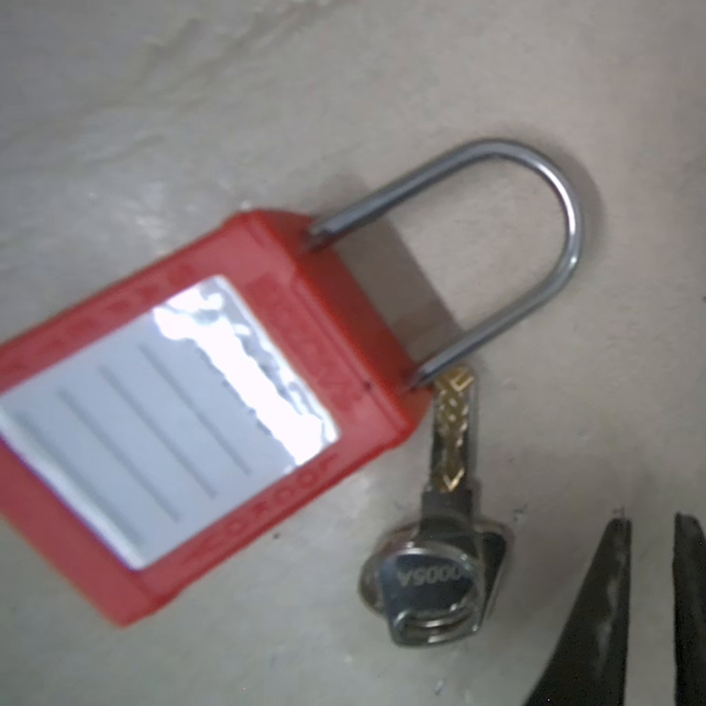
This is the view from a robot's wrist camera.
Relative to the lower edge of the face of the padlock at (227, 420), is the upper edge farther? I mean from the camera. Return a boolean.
False

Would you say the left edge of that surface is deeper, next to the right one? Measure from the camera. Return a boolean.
True

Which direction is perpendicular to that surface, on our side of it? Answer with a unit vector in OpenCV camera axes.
x=-0.25, y=0.20, z=-0.95

